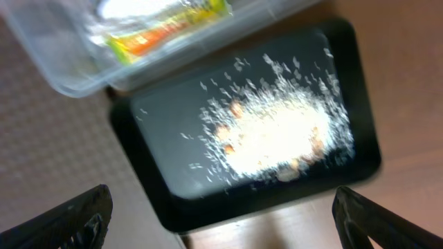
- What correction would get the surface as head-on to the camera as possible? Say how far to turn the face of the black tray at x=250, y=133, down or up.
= turn it up by 17°
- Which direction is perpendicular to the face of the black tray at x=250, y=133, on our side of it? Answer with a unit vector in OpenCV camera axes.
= [-0.06, 0.26, -0.96]
